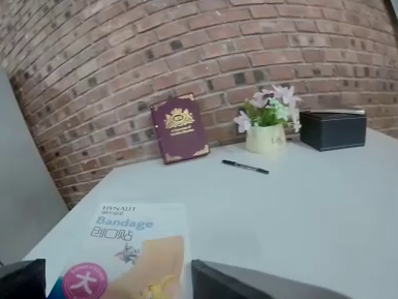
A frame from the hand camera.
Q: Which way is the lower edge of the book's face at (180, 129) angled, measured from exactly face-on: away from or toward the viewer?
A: toward
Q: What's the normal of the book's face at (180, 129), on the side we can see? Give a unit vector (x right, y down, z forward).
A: [0.09, -0.17, -0.98]
